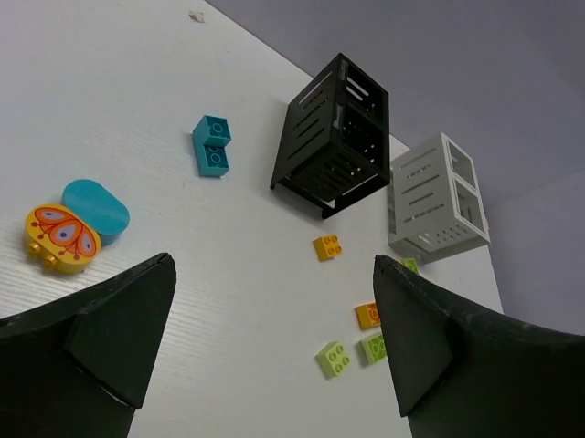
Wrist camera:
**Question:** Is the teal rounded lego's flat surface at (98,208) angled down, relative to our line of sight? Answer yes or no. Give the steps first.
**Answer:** Normal (right, down, forward): x=0.62, y=-0.37, z=-0.69
Result: No

